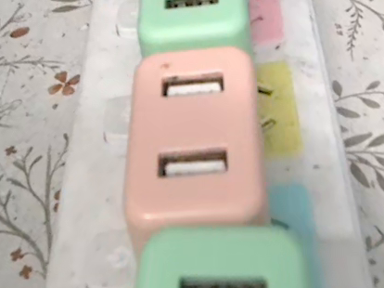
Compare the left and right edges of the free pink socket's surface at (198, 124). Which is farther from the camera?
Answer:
Left.
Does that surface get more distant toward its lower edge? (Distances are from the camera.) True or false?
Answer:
False.
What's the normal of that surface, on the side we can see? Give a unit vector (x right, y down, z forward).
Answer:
x=-0.13, y=-0.59, z=-0.79
